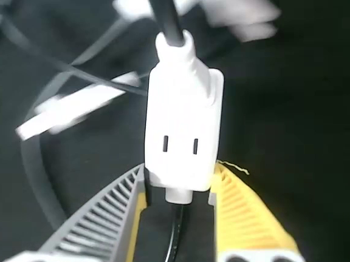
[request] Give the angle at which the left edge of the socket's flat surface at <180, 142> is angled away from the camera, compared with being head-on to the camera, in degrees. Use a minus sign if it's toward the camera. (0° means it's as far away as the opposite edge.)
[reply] 9
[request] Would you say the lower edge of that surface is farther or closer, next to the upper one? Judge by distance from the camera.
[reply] farther
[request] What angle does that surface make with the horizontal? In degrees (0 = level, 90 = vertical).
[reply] 7°
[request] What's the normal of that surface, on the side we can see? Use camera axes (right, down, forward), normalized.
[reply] [-0.18, 0.18, -0.97]
